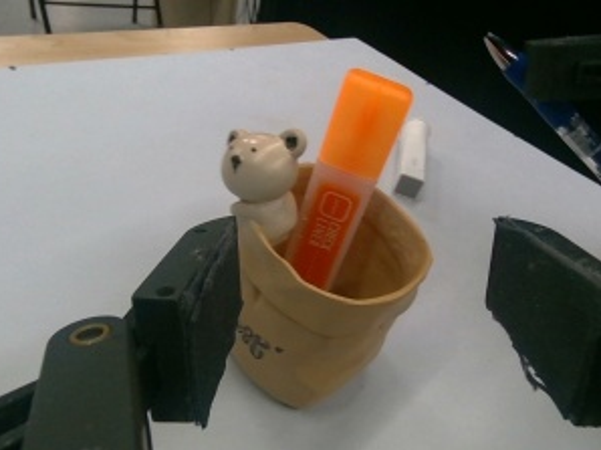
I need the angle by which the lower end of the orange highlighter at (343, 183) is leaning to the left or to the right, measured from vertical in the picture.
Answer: 21° to the left.
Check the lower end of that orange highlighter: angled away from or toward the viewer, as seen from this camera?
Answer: Away from the viewer.
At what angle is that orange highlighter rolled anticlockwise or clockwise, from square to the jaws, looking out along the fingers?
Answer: 18° clockwise.
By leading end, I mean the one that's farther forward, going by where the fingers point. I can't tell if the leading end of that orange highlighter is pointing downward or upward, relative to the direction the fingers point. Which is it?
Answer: Downward.
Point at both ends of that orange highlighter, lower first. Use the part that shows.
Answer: (305, 282) and (382, 77)
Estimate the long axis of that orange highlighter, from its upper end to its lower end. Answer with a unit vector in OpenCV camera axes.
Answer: [-0.27, 0.81, 0.52]
